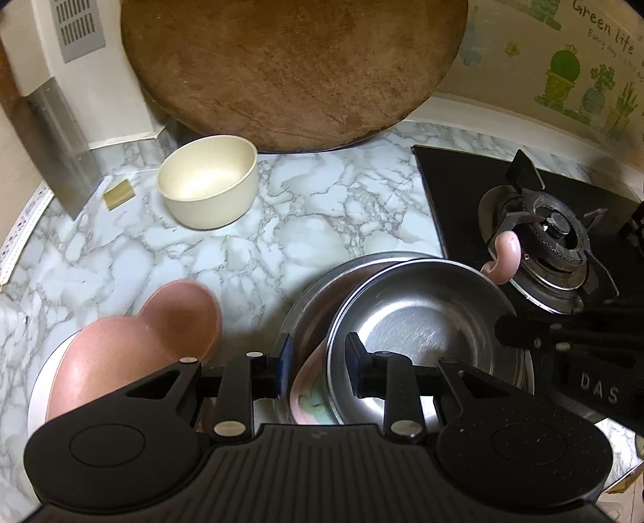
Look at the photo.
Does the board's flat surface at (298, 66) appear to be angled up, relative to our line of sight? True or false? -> false
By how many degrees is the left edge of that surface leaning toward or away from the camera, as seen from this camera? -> toward by 2 degrees
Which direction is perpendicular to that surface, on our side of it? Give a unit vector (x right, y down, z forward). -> [0.08, 0.85, -0.53]
